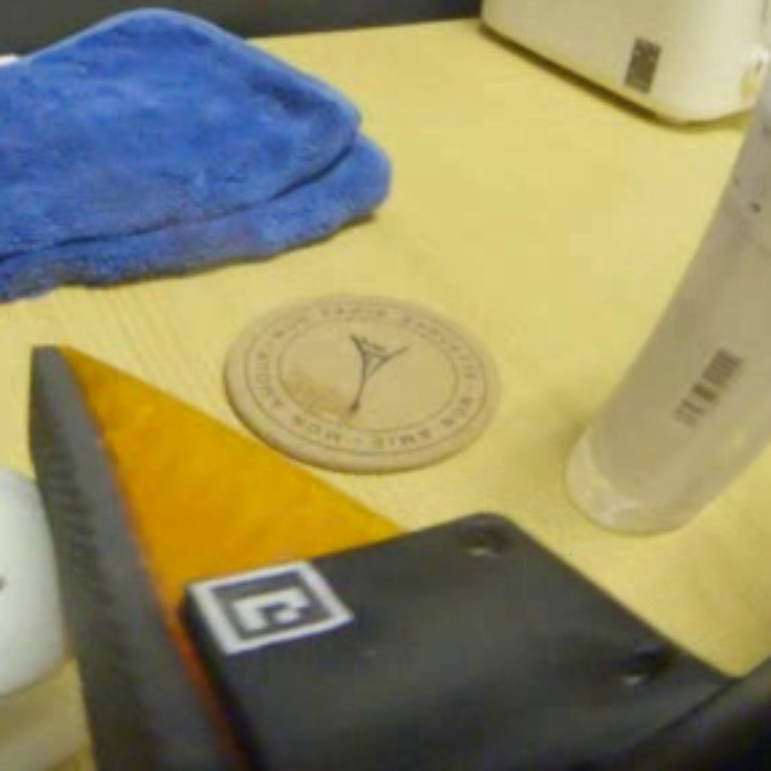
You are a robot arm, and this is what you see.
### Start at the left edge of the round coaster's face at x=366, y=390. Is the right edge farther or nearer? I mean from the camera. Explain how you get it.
Normal (right, down, forward): (0.26, -0.67, -0.70)
Result: Farther

